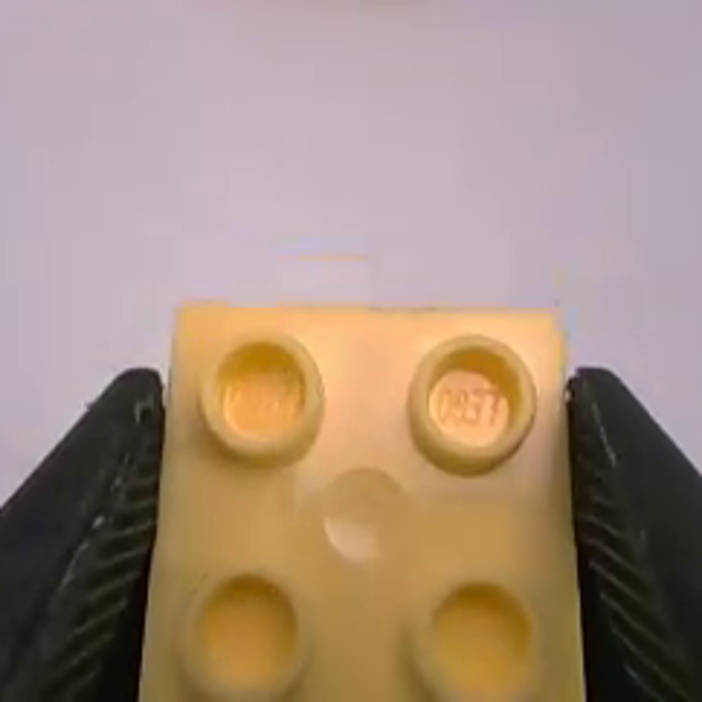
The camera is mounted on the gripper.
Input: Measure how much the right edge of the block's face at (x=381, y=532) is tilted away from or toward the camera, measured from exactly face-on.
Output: Away by 2 degrees
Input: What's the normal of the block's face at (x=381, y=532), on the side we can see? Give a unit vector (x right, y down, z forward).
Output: (0.01, -0.21, -0.98)
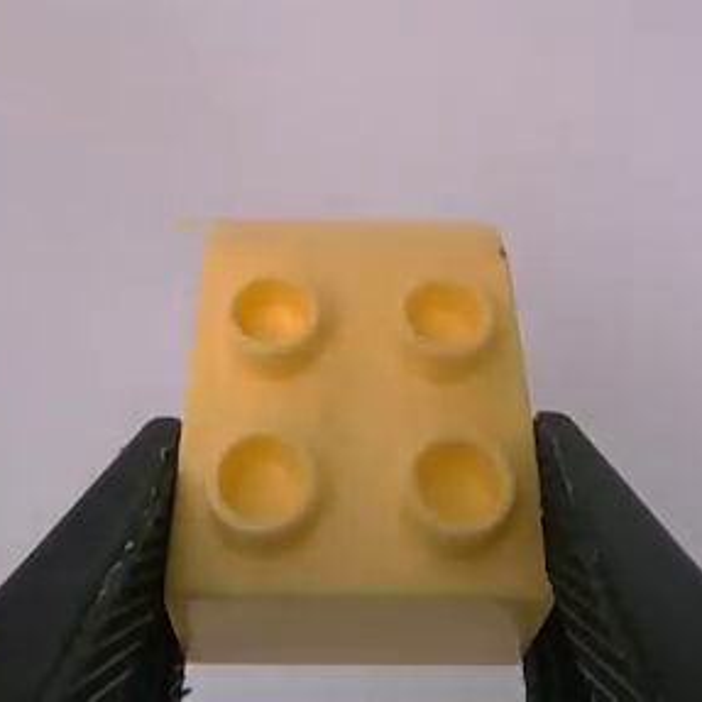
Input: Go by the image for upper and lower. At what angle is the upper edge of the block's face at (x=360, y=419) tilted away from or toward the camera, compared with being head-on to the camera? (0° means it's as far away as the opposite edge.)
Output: Away by 19 degrees
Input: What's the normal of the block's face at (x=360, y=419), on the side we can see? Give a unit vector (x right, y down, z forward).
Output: (-0.02, -0.40, -0.92)
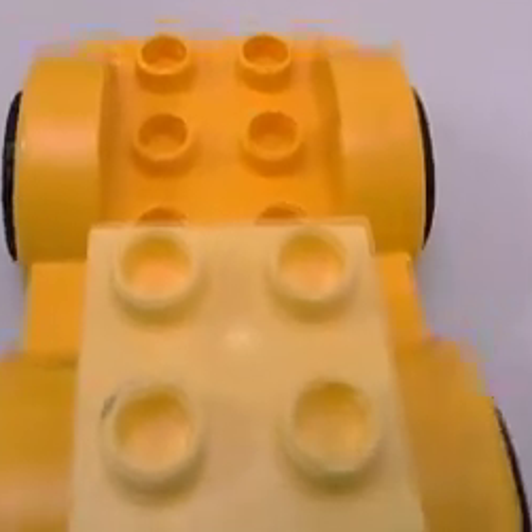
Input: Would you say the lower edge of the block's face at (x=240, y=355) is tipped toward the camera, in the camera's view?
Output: Yes
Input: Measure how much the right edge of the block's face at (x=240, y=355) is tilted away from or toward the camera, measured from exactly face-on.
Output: Away by 3 degrees
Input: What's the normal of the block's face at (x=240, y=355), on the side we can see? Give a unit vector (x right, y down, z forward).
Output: (0.06, -0.48, -0.87)
